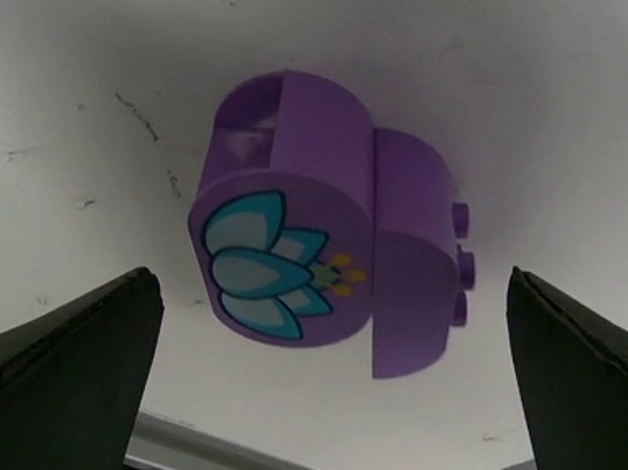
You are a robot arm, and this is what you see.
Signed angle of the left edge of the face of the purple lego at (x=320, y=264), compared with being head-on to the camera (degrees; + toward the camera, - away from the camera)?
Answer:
-2
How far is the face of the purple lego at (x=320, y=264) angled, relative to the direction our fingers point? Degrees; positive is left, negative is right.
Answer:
-1
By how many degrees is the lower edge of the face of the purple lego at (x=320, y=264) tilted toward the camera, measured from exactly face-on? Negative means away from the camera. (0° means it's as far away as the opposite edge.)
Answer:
-48
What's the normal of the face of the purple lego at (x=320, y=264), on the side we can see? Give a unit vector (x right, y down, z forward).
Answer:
[-0.04, 0.71, -0.70]
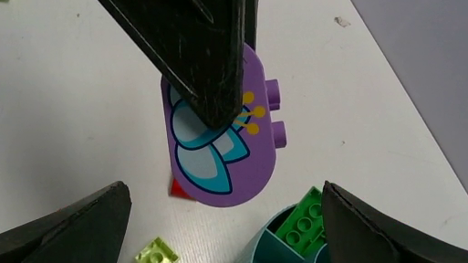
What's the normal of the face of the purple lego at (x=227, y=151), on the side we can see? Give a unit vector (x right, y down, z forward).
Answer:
[-0.14, -0.03, -0.99]
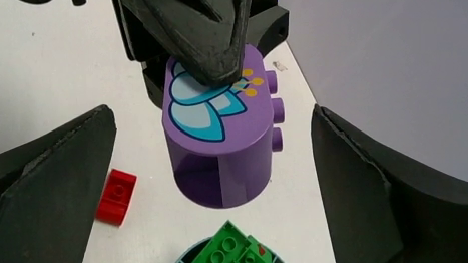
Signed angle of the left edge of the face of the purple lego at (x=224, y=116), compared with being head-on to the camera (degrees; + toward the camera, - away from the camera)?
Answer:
-4
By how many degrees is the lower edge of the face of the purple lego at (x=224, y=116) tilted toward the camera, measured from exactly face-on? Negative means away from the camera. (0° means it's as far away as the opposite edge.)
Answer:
41
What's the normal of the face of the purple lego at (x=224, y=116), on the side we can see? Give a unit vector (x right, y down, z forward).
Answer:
[-0.04, -0.63, -0.78]
